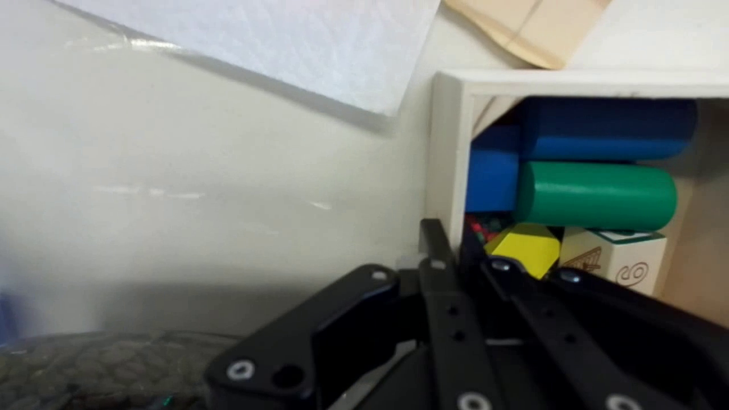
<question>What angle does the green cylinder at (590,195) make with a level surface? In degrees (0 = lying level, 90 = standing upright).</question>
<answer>1°</answer>
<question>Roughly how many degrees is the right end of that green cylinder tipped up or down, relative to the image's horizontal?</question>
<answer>down by 4°</answer>
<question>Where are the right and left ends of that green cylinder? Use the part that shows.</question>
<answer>(676,201) and (516,191)</answer>
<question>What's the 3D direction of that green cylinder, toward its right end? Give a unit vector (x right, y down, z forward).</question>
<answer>x=1.00, y=0.07, z=-0.02</answer>
